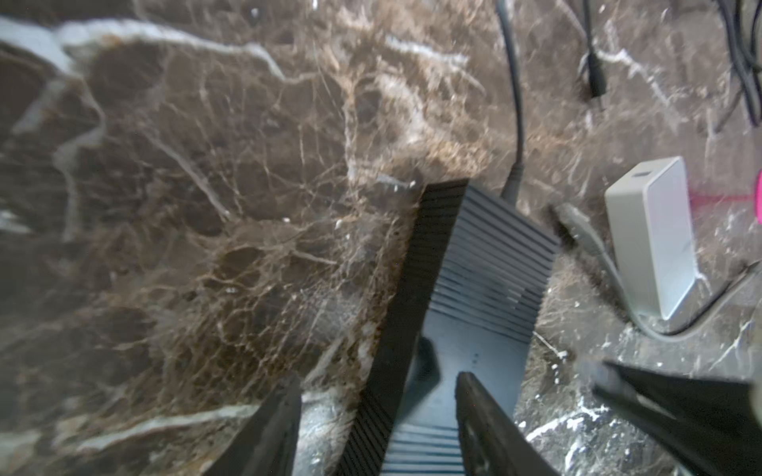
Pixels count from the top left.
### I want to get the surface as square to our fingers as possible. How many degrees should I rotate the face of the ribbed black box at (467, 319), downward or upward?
Turn it downward by 24 degrees

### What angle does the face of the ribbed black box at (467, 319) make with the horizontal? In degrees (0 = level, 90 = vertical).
1 degree

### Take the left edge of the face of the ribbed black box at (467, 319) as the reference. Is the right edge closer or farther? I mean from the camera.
Farther

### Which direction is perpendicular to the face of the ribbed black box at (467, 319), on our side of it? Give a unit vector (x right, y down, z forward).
(0.43, 0.04, -0.90)

